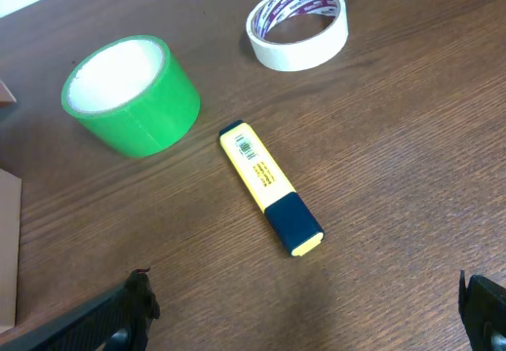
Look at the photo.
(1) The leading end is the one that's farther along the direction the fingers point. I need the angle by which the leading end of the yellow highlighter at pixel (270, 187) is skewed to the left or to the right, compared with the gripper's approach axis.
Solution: 35 deg left
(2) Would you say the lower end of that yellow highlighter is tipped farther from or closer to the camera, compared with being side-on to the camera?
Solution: Closer
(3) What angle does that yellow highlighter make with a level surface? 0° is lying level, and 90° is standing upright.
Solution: 0 deg
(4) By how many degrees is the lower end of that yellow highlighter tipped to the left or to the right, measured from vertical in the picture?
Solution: 33 deg right
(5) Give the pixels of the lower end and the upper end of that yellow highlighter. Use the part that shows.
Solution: (310, 249) and (230, 124)
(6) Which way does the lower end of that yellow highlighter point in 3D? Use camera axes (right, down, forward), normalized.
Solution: (0.42, 0.68, -0.60)
